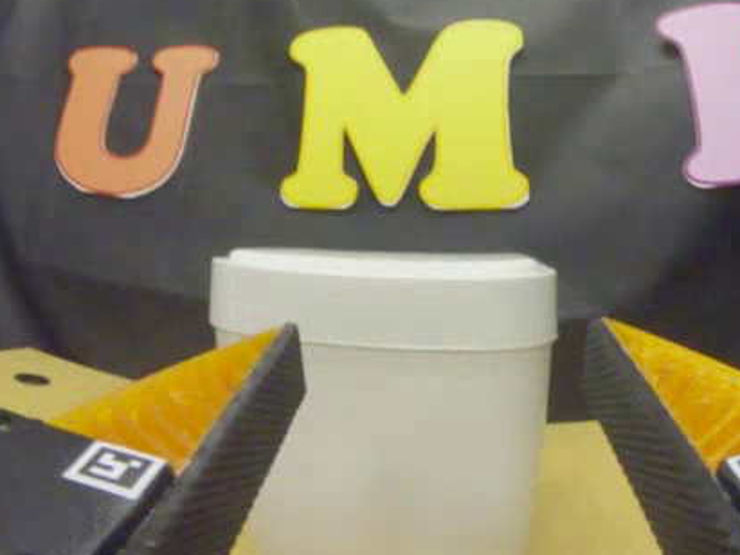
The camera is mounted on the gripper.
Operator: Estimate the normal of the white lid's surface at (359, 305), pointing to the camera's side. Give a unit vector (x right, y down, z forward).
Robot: (-0.16, 0.09, -0.98)
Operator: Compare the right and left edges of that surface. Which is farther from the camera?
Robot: Left
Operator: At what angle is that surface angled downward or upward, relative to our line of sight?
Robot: 9° down
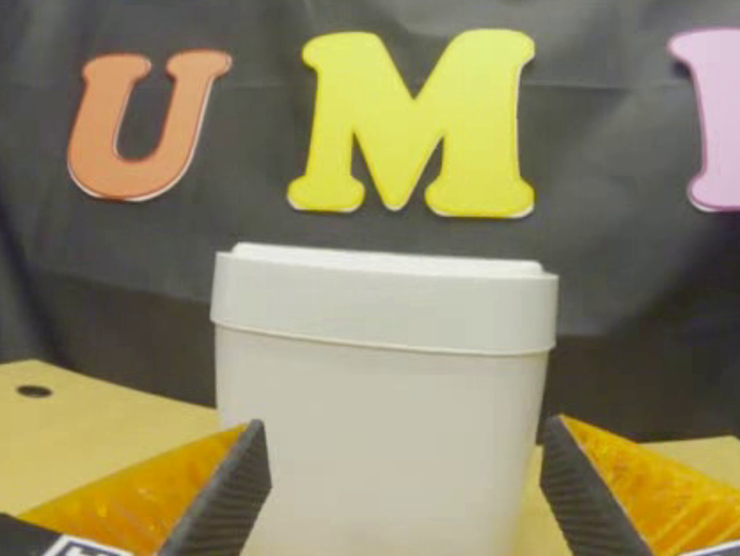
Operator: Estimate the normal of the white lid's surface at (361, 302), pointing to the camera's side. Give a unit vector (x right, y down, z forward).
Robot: (-0.18, 0.05, -0.98)
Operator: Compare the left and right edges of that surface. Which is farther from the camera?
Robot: Left
